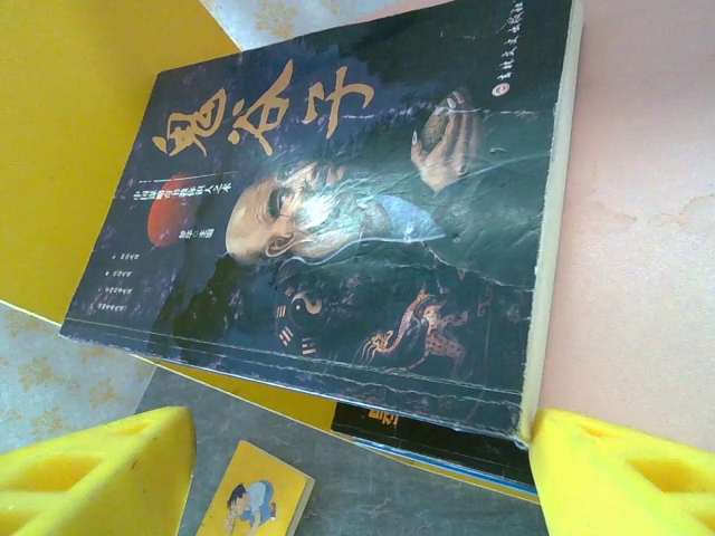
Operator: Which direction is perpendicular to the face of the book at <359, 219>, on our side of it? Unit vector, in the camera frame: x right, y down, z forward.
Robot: (-0.52, -0.36, -0.78)
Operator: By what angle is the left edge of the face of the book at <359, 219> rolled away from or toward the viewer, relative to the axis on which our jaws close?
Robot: 30° away.
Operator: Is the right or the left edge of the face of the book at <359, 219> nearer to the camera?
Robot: Right.
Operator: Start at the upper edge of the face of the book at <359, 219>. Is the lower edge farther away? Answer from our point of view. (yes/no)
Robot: No.
